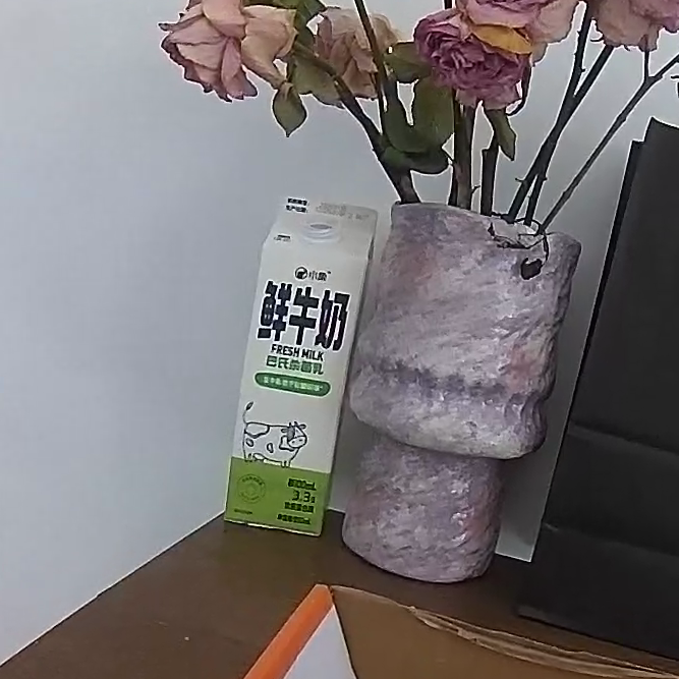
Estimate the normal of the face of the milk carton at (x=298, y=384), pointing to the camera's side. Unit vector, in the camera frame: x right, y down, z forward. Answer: x=-0.09, y=0.10, z=-0.99
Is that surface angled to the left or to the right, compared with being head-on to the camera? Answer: left
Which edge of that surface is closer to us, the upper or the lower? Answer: the upper edge
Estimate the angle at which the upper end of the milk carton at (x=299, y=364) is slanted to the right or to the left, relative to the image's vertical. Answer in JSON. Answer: {"direction": "right", "degrees": 9}
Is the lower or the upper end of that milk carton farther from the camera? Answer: the lower end
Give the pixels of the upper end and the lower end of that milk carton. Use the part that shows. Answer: (x=327, y=201) and (x=277, y=529)
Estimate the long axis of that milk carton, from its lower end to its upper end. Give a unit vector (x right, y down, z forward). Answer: x=0.15, y=-0.98, z=-0.10
